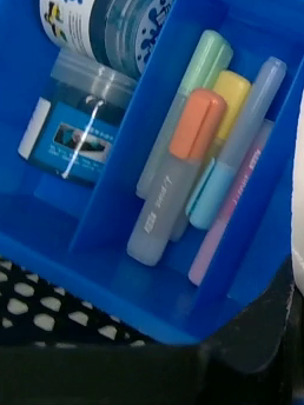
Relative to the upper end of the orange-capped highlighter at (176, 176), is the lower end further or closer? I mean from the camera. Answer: further
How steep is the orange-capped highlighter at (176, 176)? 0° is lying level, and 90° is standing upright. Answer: 5°
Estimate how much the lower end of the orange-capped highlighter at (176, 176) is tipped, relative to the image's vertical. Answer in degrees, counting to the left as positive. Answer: 24
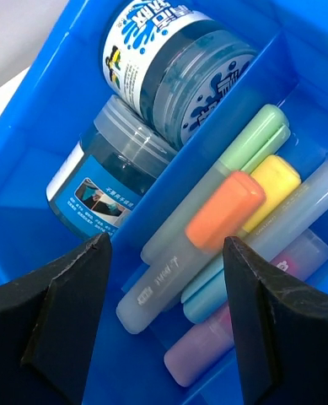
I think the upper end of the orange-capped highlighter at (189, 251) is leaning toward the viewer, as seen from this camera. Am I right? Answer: yes
